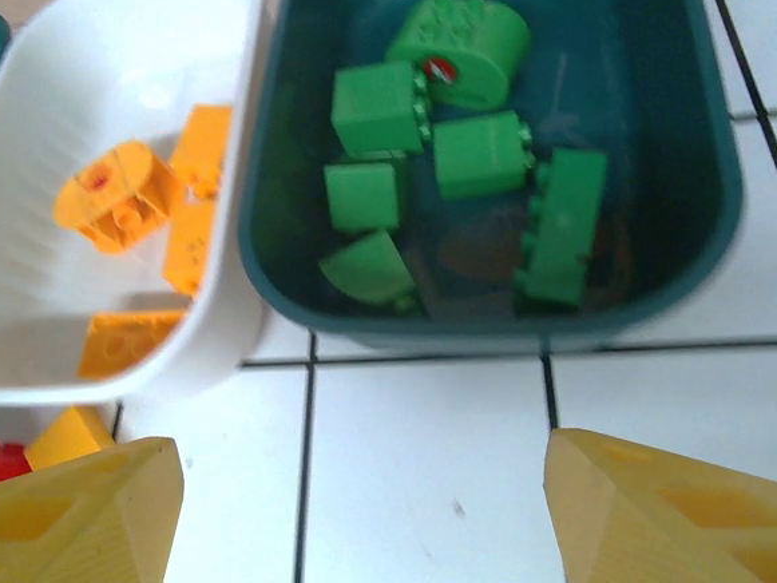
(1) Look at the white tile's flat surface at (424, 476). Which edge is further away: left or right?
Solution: left
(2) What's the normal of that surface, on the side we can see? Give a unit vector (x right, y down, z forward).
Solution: x=-0.22, y=-0.37, z=-0.90
